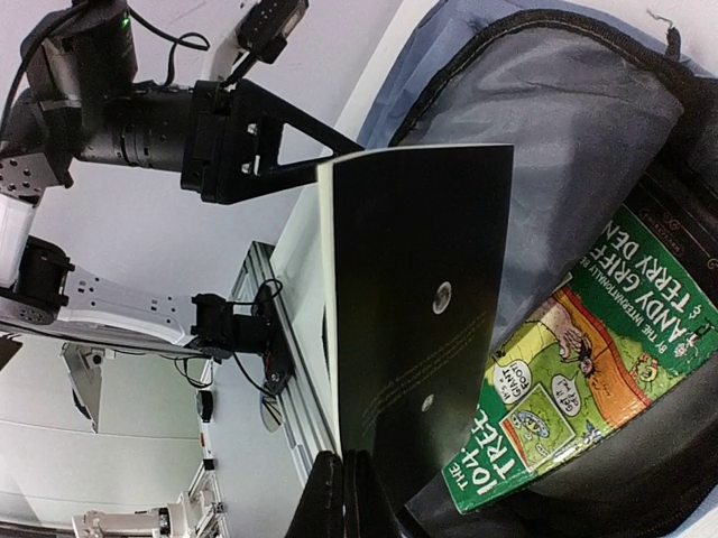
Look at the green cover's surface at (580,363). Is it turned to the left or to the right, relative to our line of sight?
To the left
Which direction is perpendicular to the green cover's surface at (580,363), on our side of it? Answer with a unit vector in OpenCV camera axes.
(-0.84, -0.18, -0.51)
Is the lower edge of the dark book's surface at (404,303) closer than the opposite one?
No
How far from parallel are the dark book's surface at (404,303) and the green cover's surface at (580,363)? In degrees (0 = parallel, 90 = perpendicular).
69°
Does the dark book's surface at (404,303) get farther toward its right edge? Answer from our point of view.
Yes
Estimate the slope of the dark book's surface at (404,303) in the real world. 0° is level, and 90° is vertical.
69°
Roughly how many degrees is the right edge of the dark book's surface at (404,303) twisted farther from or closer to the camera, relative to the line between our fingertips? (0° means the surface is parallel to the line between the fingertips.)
47° farther from the camera
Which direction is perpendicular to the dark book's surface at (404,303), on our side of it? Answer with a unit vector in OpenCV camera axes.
(0.74, 0.25, -0.62)
